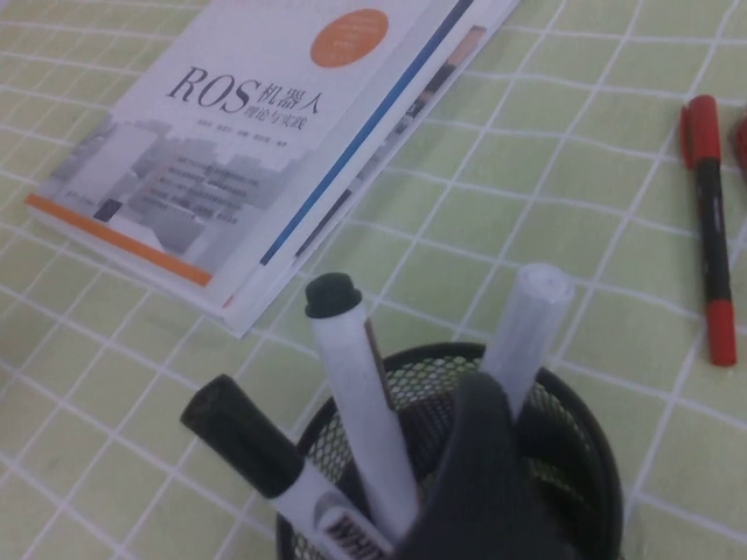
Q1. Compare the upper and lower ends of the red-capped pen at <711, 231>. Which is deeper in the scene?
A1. upper

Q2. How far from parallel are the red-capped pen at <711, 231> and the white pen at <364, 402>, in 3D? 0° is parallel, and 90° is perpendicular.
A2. 56°

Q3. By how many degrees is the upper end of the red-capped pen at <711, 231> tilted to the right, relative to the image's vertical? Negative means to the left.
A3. -6

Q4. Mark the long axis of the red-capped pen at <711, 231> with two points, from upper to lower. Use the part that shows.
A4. <696, 96> and <726, 365>

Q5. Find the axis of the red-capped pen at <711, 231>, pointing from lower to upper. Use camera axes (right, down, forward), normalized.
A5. (0.15, -0.84, 0.52)

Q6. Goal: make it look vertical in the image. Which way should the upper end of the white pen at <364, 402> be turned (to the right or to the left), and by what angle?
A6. turn it right by 17°

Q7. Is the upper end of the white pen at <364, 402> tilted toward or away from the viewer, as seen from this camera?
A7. toward

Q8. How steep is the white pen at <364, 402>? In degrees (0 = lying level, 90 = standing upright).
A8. 57°

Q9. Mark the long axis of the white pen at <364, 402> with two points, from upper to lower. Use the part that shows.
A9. <325, 274> and <406, 539>

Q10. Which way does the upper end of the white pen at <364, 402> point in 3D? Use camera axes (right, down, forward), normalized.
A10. (-0.25, -0.91, -0.33)

